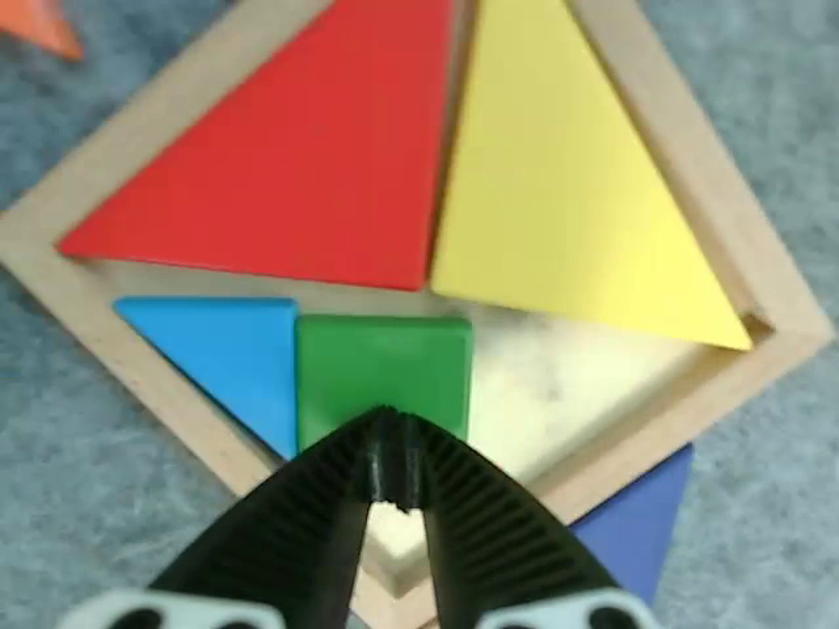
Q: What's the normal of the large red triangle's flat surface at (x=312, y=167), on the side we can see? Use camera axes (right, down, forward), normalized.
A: (0.03, 0.23, -0.97)
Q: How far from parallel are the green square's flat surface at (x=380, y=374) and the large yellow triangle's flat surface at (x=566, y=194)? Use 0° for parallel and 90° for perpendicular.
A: 2°.
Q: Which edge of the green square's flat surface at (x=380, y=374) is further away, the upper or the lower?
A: Lower.
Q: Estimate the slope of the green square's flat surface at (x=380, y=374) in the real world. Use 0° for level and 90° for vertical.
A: 1°.
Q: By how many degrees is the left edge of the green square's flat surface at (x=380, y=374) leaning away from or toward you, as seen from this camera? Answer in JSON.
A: {"direction": "none", "degrees": 0}
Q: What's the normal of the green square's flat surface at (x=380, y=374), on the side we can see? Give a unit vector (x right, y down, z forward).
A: (0.05, 0.27, -0.96)
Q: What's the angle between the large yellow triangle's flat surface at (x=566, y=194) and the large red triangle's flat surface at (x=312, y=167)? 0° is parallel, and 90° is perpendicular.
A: 2°.
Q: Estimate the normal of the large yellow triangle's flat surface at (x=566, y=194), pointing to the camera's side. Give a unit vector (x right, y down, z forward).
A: (0.05, 0.23, -0.97)
